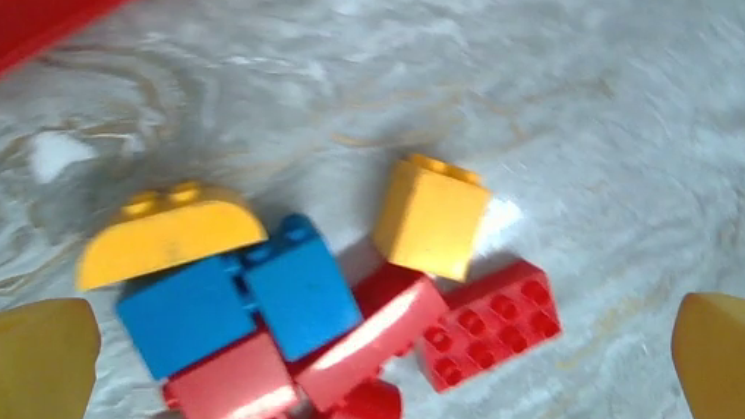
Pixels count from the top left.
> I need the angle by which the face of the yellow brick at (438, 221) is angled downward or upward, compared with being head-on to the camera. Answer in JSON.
{"direction": "down", "degrees": 13}
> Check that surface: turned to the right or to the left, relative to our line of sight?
right
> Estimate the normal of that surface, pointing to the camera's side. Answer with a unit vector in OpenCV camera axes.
(0.27, 0.20, -0.94)
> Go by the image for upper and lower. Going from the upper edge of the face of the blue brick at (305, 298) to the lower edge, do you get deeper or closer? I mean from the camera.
deeper
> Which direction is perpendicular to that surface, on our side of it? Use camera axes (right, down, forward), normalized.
(0.26, 0.19, -0.95)
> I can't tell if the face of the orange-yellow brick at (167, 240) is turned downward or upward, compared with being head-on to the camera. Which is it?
down
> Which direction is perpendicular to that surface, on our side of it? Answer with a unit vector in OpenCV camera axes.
(0.26, 0.18, -0.95)
